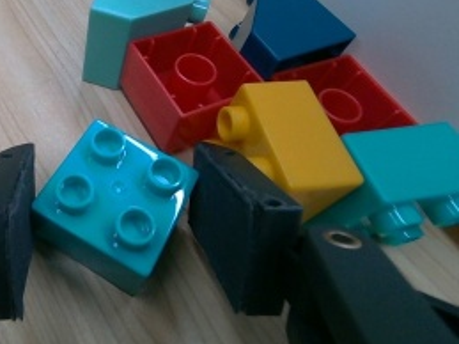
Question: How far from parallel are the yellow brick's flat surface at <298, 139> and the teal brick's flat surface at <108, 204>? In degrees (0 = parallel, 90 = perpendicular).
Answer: 2 degrees

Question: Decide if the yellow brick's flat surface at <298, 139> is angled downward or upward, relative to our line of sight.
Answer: Upward

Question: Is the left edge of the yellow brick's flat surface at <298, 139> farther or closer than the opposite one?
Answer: Closer

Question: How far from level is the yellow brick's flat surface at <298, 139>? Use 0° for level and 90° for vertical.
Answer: 3 degrees

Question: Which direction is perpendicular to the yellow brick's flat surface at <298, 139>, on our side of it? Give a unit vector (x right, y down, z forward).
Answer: [0.35, -0.46, -0.82]

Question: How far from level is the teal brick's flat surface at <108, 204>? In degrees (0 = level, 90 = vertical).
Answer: 4 degrees

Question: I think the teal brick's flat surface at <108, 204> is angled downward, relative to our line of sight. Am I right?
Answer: Nope

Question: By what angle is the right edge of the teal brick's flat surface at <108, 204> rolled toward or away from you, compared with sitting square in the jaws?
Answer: 0 degrees

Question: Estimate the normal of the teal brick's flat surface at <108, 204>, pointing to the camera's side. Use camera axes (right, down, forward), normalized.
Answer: [0.32, -0.47, -0.82]

